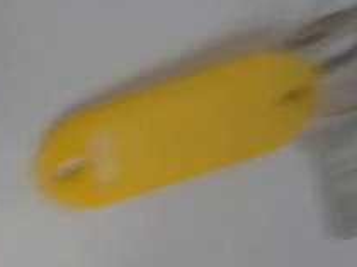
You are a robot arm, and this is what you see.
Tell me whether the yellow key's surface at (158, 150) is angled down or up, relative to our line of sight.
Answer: down
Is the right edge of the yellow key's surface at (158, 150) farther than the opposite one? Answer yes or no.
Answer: yes
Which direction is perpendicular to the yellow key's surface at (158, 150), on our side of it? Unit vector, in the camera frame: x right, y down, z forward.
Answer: (0.49, 0.46, -0.74)
